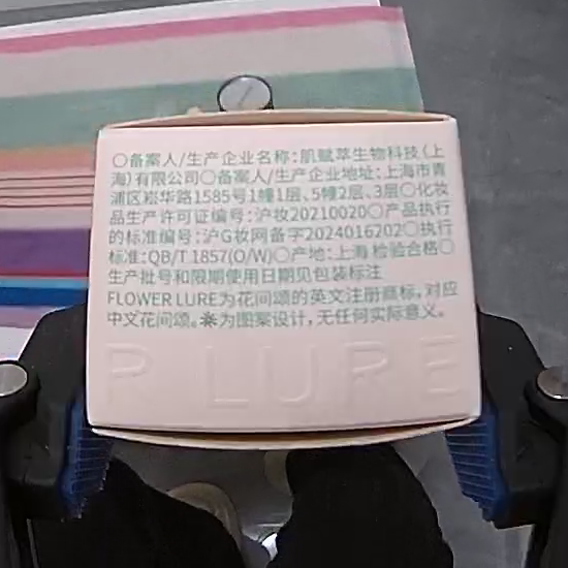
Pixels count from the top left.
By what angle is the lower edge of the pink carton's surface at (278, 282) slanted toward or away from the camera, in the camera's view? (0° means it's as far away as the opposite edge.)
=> 7 degrees toward the camera
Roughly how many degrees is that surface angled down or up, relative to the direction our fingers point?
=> 38 degrees up
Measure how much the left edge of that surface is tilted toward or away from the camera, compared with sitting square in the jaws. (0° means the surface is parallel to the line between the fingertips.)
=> 1 degree away from the camera
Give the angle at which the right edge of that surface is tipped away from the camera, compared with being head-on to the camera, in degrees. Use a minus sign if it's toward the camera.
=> 0
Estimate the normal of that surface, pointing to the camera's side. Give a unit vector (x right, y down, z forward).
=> x=0.00, y=-0.12, z=-0.99
